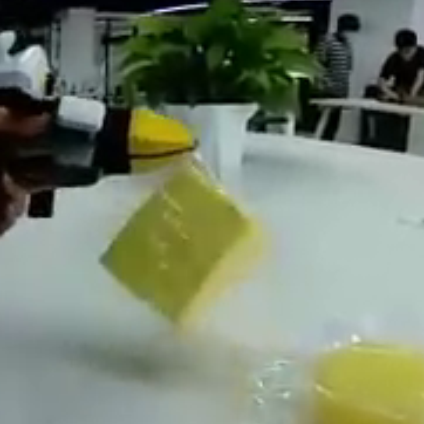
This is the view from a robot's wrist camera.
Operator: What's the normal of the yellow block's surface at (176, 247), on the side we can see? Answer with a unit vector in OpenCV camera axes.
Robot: [-0.11, -0.14, -0.98]
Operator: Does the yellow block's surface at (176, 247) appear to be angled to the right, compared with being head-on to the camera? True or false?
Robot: false
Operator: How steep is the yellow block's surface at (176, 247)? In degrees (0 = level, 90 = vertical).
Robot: 66°
